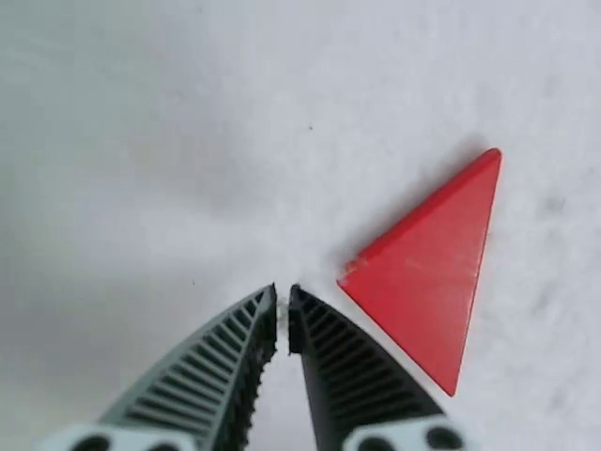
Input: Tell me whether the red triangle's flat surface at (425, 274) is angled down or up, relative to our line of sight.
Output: Down
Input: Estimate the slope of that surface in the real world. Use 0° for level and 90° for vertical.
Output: 1 deg
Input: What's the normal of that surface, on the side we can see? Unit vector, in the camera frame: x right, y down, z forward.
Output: [-0.03, 0.32, -0.95]
